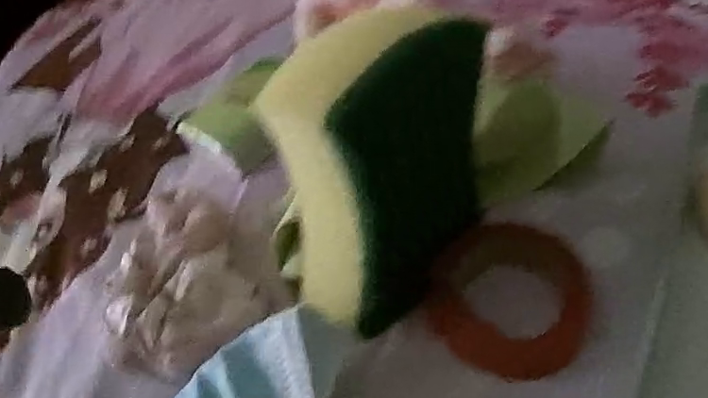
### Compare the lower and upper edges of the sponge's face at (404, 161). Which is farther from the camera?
Lower

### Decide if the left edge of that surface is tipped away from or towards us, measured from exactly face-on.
Towards

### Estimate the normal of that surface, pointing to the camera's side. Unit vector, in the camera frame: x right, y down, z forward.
[0.75, 0.34, -0.57]

